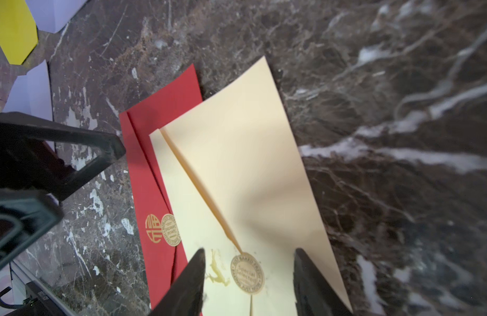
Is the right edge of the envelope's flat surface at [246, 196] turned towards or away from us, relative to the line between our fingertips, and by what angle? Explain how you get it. Normal (right, down, forward): [-0.47, 0.06, -0.88]
Line between the fingertips: [1.00, 0.01, -0.03]
Result: Towards by 26 degrees.
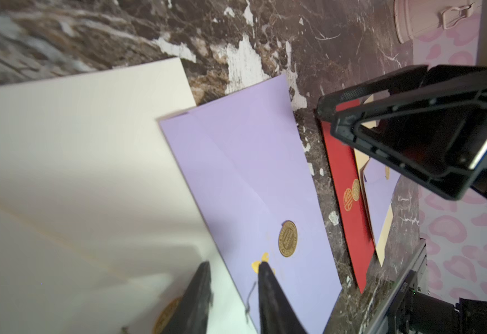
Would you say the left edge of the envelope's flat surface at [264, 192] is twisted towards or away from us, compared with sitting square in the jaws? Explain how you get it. Normal (right, down, forward): [0.65, -0.01, -0.76]
Line between the fingertips: [1.00, 0.00, 0.04]
Result: Towards.
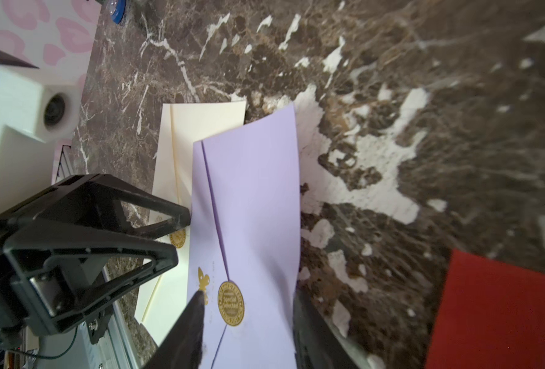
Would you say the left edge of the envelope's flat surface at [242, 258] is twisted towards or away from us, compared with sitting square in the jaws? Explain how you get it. Normal (right, down, forward): [-0.51, -0.06, -0.86]
Line between the fingertips: [0.99, 0.01, 0.12]
Result: Away.
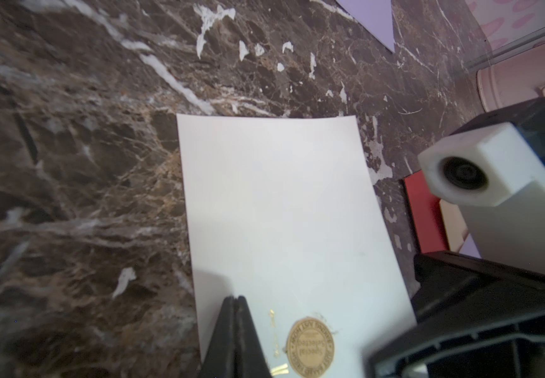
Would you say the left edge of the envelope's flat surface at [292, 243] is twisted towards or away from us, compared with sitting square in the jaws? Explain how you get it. Normal (right, down, forward): [0.61, -0.16, -0.78]
Line between the fingertips: [0.99, 0.00, 0.17]
Result: Towards.
